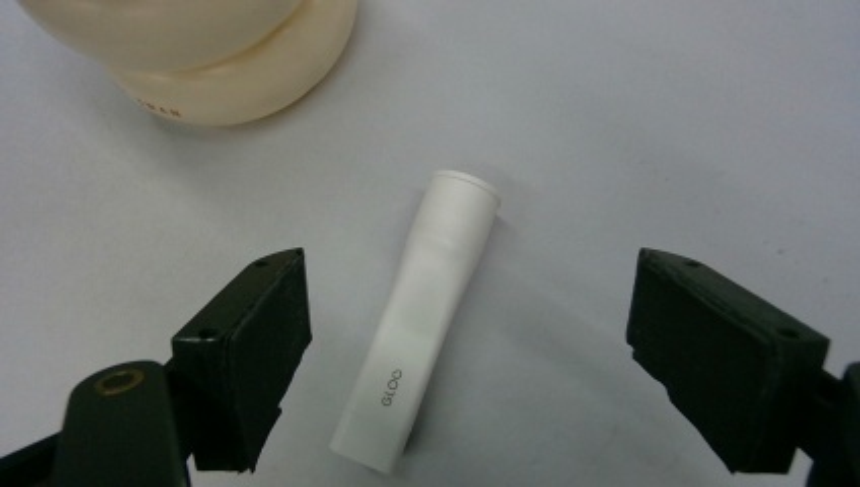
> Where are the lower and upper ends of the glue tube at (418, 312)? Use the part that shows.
(360, 463) and (470, 175)
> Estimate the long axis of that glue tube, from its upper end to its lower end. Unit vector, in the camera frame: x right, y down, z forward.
(-0.35, 0.93, -0.10)
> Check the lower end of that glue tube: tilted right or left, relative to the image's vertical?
left
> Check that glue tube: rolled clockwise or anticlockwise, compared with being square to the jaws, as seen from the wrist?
clockwise
